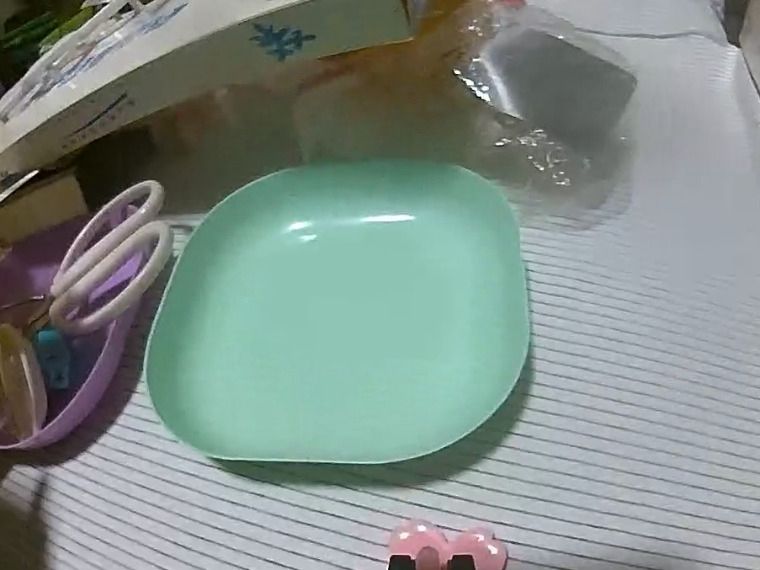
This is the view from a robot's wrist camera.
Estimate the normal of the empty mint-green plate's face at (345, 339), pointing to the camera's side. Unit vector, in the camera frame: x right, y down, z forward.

(-0.16, -0.63, -0.76)

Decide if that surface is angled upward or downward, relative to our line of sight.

Upward

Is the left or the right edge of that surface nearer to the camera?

The right edge

